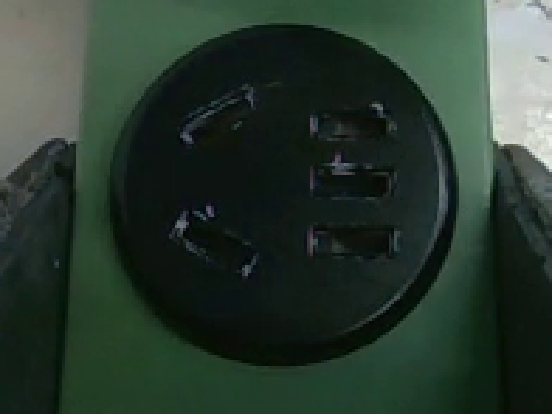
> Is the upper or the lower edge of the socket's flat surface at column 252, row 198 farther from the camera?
Upper.
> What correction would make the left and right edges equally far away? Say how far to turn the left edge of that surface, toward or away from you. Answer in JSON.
{"turn": "toward", "degrees": 1}
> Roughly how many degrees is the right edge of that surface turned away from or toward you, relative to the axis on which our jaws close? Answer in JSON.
{"direction": "none", "degrees": 0}
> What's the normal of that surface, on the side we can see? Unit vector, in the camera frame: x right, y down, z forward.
[-0.01, -0.27, -0.96]
